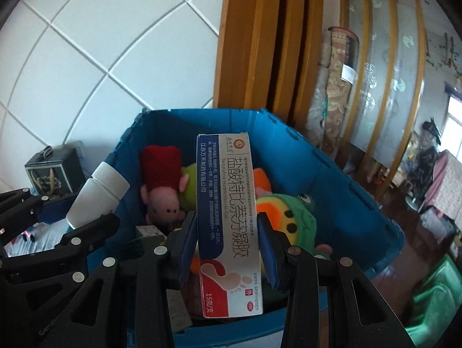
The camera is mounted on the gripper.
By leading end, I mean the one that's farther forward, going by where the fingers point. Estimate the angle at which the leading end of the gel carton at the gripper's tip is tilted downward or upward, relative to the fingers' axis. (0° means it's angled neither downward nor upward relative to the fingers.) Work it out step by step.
Ends: upper (x=227, y=133); lower (x=229, y=318)
Axis, lower to upper (right, down, forward): (-0.01, -0.94, 0.34)
Fingers: (-0.02, -0.28, 0.96)
Result: 54° up.
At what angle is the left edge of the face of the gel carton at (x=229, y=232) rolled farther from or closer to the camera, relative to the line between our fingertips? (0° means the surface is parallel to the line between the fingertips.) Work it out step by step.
Normal (right, down, forward): (0.02, -0.34, -0.94)
Line between the fingertips: (1.00, 0.00, 0.02)
Result: 0°.
